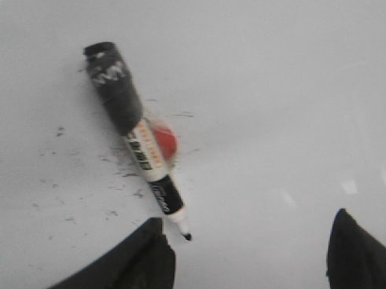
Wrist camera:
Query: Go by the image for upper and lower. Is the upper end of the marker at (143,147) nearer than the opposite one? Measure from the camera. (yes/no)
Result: yes
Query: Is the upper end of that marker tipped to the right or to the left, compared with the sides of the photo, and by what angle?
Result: 26 deg to the left
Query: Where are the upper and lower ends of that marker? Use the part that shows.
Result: (93,45) and (189,240)
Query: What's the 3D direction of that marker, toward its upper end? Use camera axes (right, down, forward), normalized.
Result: x=-0.31, y=-0.81, z=-0.49
